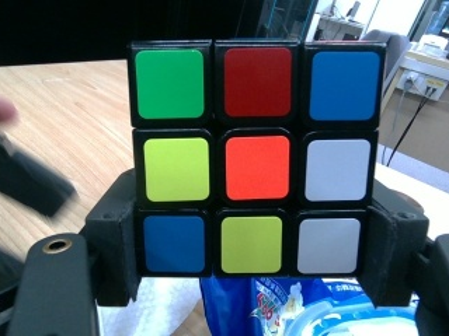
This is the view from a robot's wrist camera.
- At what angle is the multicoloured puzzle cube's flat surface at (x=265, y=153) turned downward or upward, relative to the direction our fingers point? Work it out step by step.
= Normal (right, down, forward): (0.03, 0.26, -0.96)
Fingers: (-0.03, -0.31, 0.95)
Result: up by 3°
